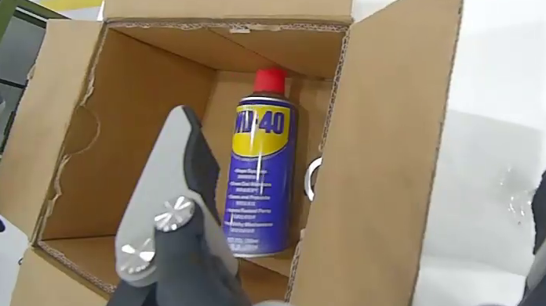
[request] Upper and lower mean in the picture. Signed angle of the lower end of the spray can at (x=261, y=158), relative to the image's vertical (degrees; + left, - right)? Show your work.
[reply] Ends: lower (x=254, y=256); upper (x=269, y=68)
Result: 5
